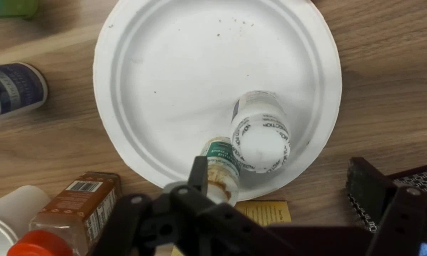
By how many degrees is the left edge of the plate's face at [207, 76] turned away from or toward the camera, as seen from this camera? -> 8 degrees away
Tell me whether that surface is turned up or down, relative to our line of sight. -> down
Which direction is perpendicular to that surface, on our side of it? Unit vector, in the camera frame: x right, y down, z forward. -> [-0.12, 0.37, -0.92]
